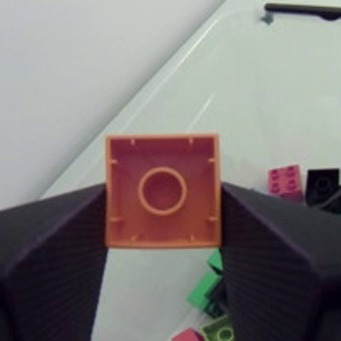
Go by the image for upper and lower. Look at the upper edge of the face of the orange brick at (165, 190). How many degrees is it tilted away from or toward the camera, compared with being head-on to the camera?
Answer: 9 degrees away
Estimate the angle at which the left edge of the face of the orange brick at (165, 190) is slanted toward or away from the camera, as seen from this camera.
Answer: 2 degrees toward
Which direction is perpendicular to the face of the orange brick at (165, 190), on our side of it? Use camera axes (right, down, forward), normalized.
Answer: [0.05, -0.20, -0.98]
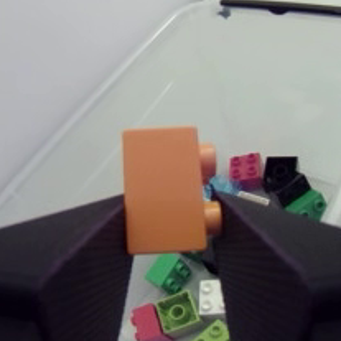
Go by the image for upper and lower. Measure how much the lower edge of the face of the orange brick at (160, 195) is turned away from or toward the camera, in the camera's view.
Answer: 2 degrees toward
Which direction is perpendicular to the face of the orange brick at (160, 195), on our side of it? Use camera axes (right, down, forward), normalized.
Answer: [0.06, -0.11, -0.99]
